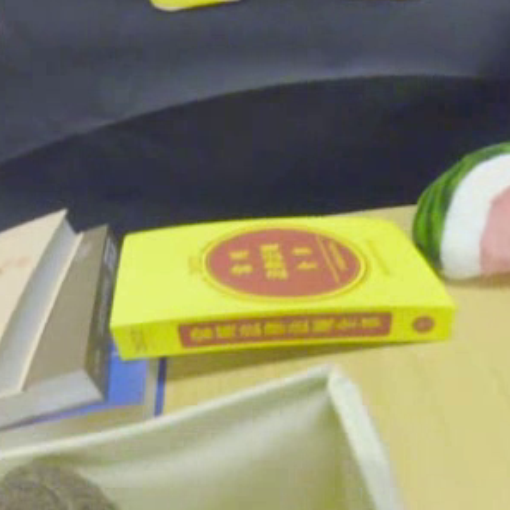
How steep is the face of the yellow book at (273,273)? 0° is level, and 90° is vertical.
10 deg
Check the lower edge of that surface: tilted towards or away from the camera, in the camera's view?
towards
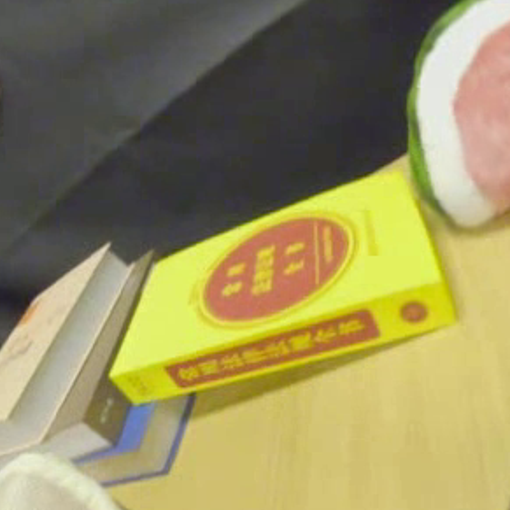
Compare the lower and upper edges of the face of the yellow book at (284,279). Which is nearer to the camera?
lower
